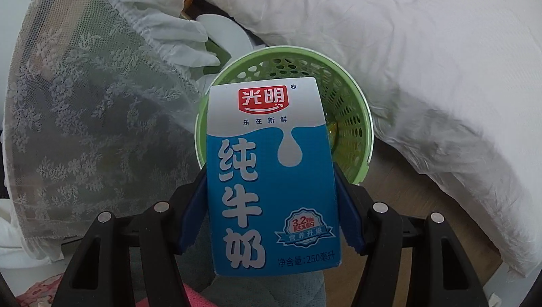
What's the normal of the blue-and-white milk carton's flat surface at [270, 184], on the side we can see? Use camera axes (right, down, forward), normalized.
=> x=-0.02, y=-0.27, z=-0.96
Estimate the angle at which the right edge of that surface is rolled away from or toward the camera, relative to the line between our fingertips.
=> toward the camera by 1 deg
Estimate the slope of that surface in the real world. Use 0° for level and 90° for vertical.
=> 24 deg
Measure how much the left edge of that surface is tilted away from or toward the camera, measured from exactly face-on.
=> away from the camera by 1 deg
